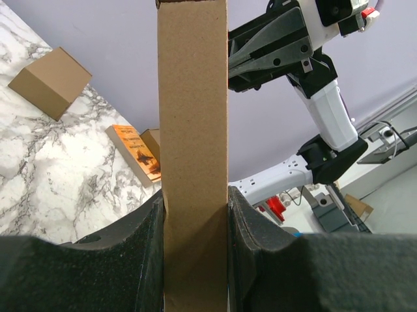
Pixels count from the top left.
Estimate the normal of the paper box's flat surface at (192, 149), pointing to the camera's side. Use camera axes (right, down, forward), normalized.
[-0.02, 0.07, -1.00]

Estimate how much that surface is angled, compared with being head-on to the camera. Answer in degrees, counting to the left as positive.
5

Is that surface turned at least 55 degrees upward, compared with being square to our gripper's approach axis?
no

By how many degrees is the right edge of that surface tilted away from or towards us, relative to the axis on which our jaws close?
1 degree towards

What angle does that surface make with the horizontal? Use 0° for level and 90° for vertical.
78 degrees

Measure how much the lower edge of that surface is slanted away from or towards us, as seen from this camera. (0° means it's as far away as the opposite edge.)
3 degrees away

